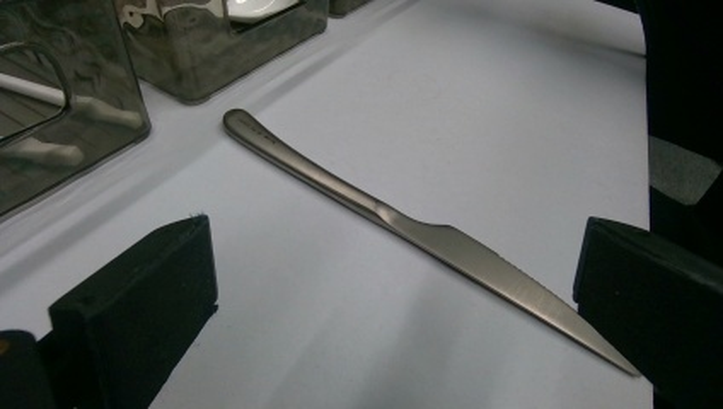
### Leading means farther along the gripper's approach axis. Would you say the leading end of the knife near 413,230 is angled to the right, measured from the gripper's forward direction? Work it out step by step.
Ends: left 221,122; right 647,361
Axis, right to left (right, down, forward): [-0.85, -0.48, 0.23]
Fingers: [0.00, -0.30, 0.95]
Result: No

